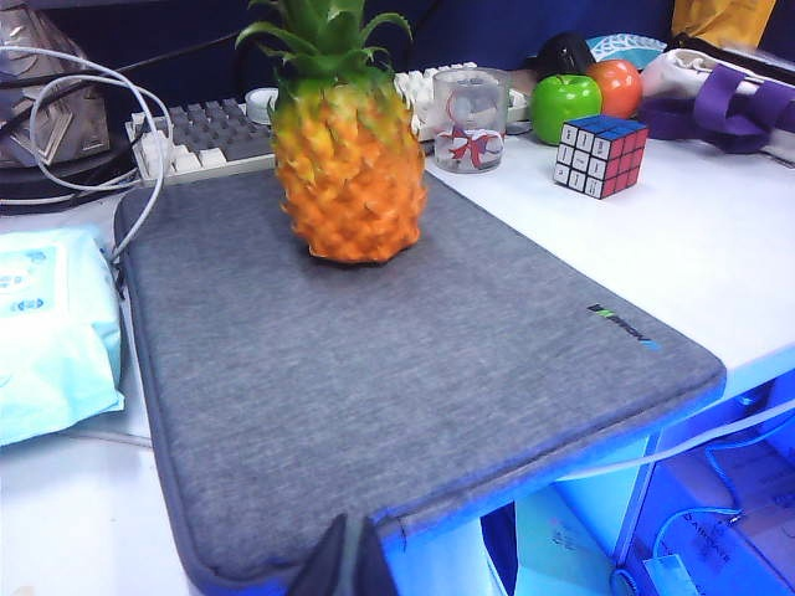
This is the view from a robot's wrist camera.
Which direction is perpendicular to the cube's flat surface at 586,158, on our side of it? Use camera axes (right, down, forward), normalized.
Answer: (-0.81, 0.32, -0.49)
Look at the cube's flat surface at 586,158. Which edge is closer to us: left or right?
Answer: The right edge.
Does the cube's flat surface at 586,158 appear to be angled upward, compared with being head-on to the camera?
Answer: Nope.
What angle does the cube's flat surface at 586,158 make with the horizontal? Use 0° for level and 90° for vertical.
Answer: 90°.
